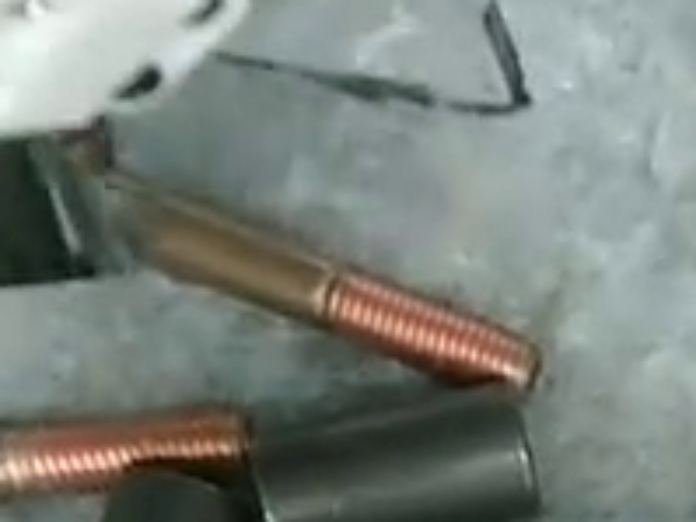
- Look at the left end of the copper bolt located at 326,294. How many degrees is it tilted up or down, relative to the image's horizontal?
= up by 22 degrees
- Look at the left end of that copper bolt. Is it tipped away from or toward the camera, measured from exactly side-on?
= away
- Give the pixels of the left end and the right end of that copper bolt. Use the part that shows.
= 94,202 and 536,377
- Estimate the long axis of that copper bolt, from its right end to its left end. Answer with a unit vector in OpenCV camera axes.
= [-0.89, -0.32, 0.33]
